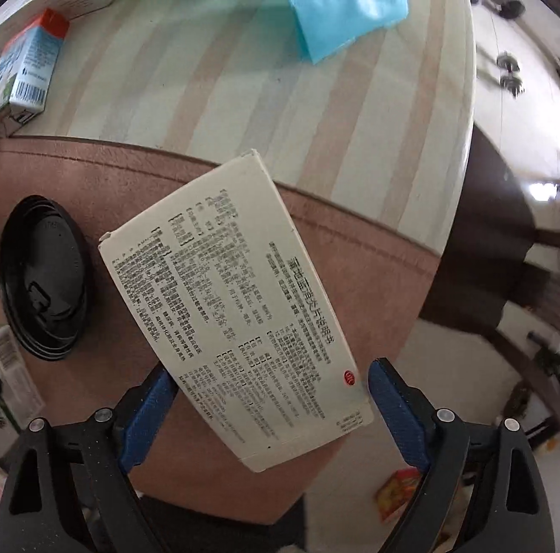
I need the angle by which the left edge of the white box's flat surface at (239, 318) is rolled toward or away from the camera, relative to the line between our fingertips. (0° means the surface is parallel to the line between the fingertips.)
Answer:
Toward by 6°
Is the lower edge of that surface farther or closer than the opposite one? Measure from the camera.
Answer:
Farther
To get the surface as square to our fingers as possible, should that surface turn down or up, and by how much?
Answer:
0°
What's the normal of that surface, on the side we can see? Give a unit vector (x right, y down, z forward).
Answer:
(0.14, 0.21, -0.97)
